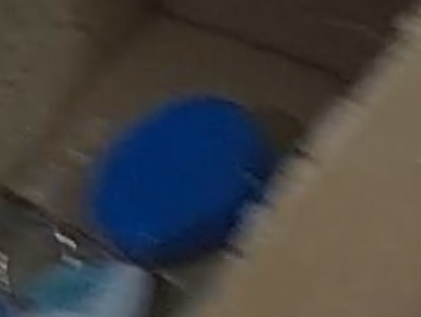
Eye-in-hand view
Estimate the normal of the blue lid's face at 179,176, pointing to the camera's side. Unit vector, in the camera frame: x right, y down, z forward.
(-0.46, -0.60, -0.66)
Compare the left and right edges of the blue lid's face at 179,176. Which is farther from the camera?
Left.
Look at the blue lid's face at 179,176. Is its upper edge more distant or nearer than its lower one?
More distant.
